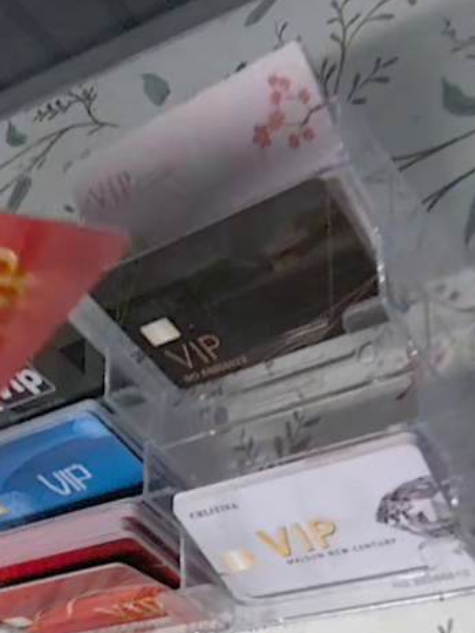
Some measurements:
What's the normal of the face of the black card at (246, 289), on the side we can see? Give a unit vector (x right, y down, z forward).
x=-0.16, y=0.70, z=-0.70

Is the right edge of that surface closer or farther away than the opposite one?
Closer

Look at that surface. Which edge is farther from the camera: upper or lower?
Lower

